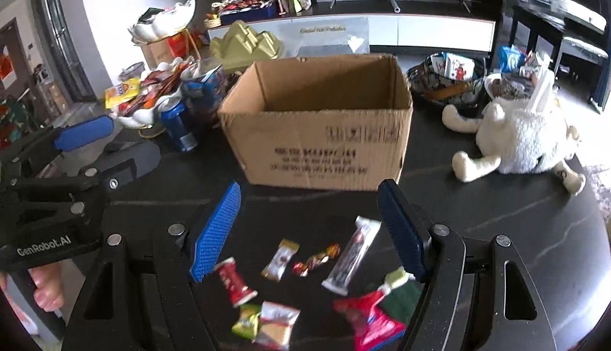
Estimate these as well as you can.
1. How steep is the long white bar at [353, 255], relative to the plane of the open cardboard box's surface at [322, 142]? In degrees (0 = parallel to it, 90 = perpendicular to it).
67 degrees
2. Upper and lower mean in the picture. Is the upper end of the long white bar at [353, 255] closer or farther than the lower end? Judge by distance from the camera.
Farther
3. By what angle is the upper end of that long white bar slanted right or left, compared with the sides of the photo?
Right by 31 degrees
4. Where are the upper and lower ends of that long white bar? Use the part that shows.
[373, 219] and [330, 291]
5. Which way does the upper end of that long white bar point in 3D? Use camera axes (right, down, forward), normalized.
(0.55, -0.69, 0.47)
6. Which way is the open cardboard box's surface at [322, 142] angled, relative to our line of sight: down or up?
Down
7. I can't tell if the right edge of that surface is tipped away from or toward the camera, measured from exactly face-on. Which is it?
Toward
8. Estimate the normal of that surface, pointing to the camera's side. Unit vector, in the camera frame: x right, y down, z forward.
(-0.19, 0.78, -0.59)
